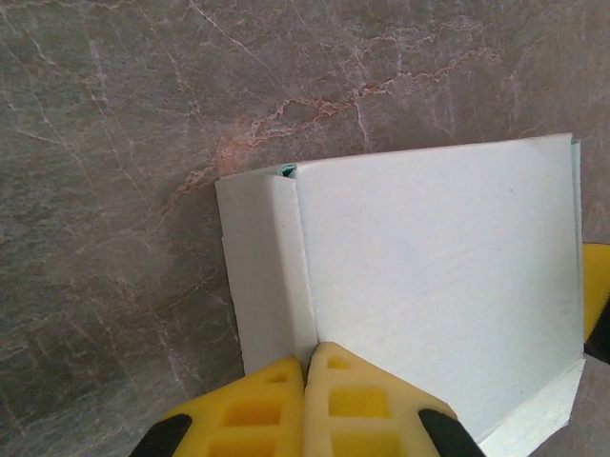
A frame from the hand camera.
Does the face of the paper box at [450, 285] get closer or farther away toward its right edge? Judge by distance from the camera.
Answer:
farther away
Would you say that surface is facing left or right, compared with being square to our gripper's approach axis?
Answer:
right
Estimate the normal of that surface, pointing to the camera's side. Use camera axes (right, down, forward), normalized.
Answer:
(0.54, 0.04, -0.84)
